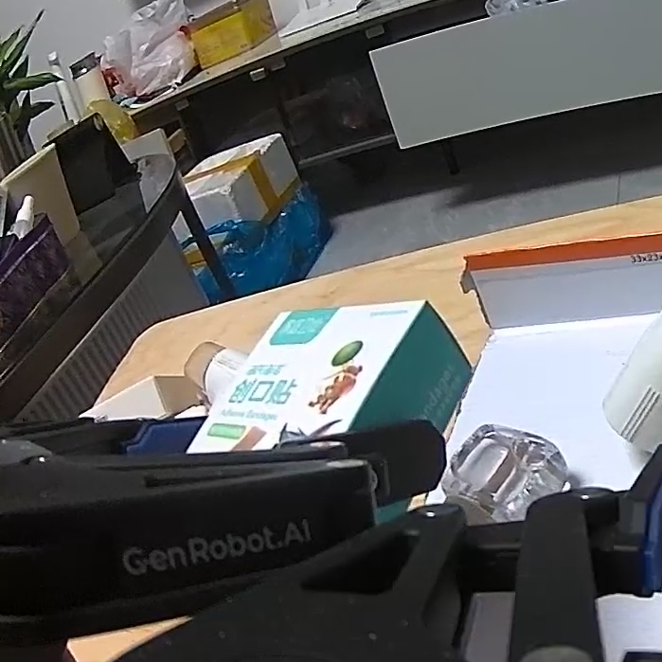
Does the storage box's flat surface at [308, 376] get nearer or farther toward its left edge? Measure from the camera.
Farther.
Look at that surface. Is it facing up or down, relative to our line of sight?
Up.
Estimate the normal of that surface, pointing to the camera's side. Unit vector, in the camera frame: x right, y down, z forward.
(-0.54, -0.72, -0.44)
